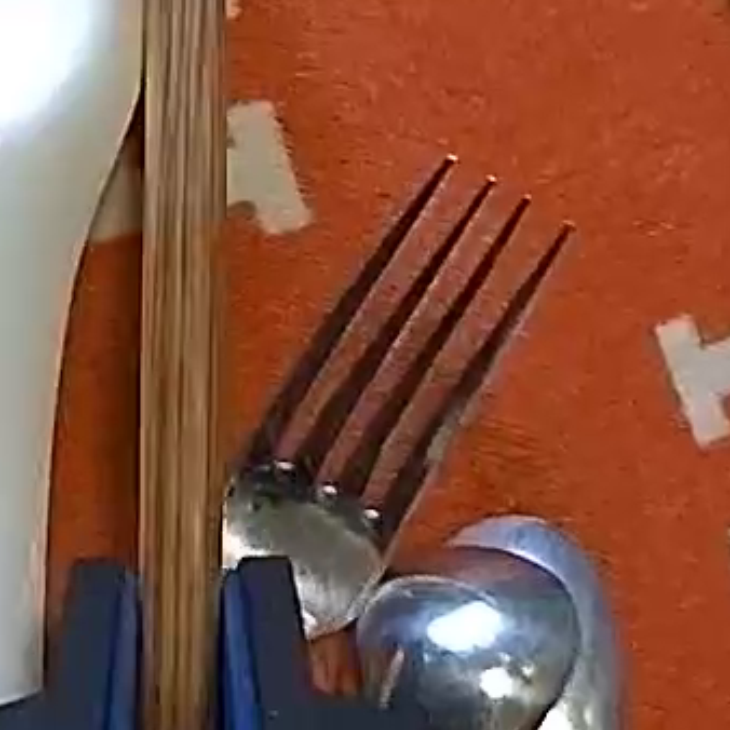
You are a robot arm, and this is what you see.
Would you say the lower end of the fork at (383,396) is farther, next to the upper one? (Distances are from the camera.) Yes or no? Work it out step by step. Ends: lower (265,612); upper (495,177)
Axis, upper to lower (right, down, forward): x=-0.44, y=0.81, z=-0.38
Result: no
